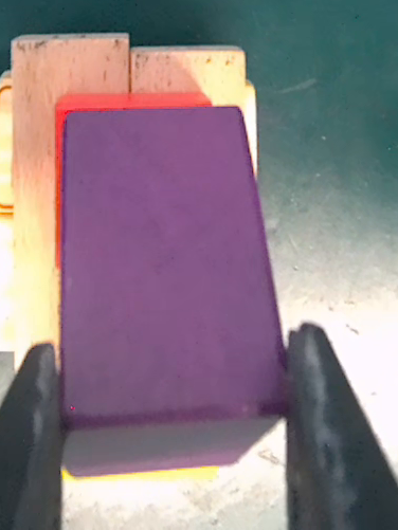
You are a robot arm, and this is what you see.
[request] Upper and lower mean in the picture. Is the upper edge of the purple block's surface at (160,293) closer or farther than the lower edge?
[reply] farther
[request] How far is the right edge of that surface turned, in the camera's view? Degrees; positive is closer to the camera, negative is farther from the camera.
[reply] -4
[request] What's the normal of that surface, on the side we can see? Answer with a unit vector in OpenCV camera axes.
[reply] (0.10, -0.31, -0.94)
